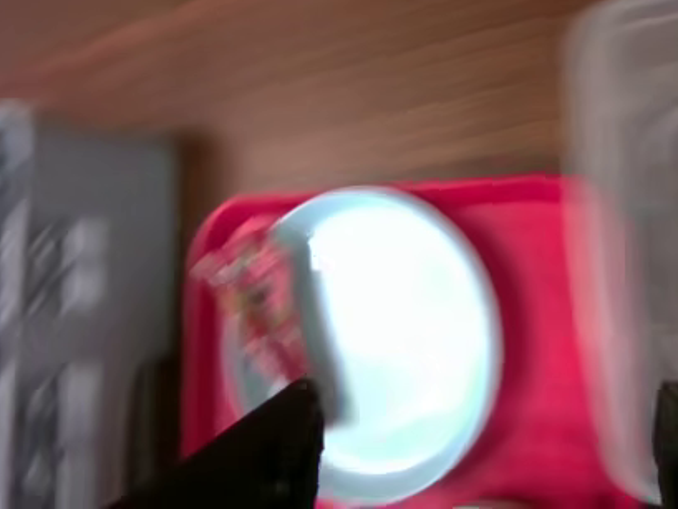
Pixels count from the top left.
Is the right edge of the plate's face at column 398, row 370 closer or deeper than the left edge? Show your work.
Normal (right, down, forward): (-0.60, 0.02, -0.80)
Result: Closer
